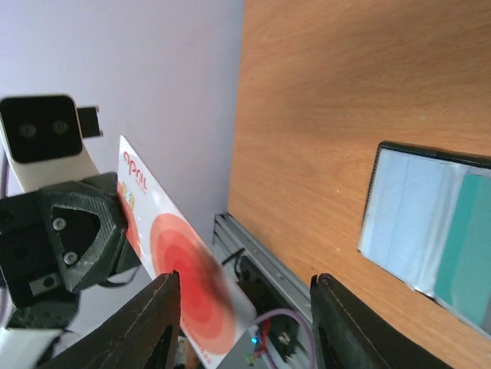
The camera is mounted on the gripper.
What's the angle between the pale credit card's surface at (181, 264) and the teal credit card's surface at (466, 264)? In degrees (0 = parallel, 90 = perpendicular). 30°
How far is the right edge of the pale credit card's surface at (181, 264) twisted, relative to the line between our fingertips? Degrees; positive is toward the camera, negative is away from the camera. 45
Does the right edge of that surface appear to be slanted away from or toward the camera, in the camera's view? toward the camera
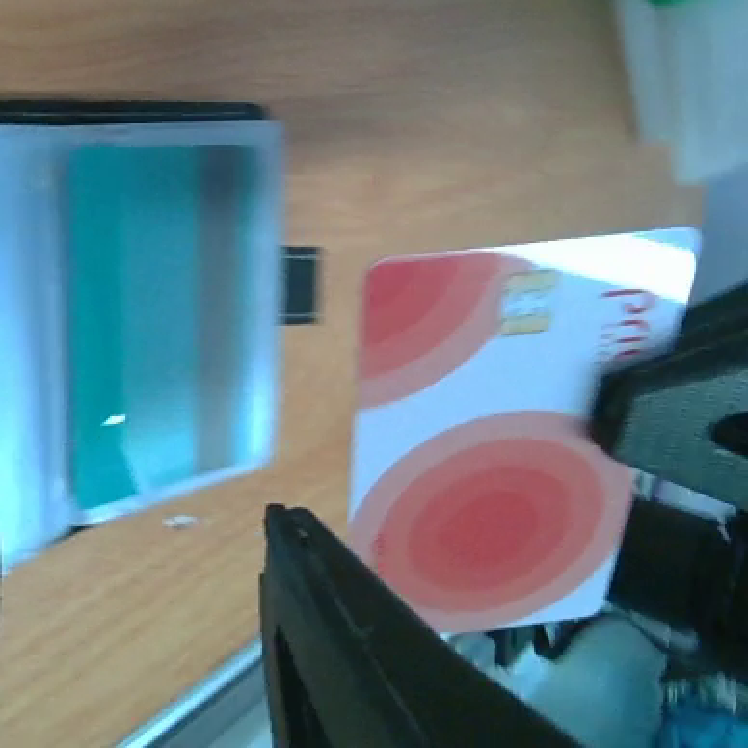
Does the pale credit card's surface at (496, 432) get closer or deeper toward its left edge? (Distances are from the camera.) closer
